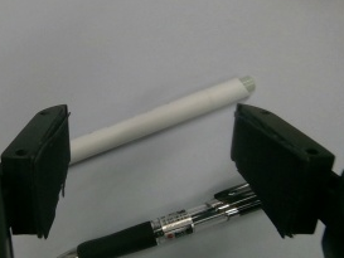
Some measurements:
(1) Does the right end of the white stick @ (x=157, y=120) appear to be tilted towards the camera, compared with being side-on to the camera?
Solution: No.
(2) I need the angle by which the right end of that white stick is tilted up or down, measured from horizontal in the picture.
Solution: 21° up.
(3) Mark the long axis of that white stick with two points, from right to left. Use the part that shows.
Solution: (x=255, y=83) and (x=66, y=154)
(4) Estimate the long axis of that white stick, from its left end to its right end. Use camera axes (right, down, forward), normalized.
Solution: x=0.91, y=-0.36, z=0.21
